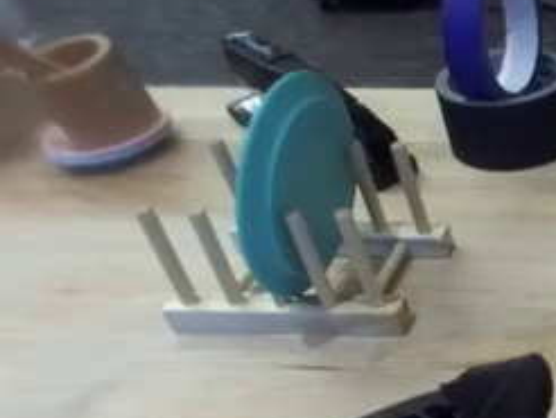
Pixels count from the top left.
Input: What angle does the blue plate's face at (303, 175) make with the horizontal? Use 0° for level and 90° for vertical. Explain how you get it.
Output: Normal (right, down, forward): x=0.87, y=0.10, z=-0.49
Up: x=-0.31, y=-0.83, z=-0.47
Result: 83°
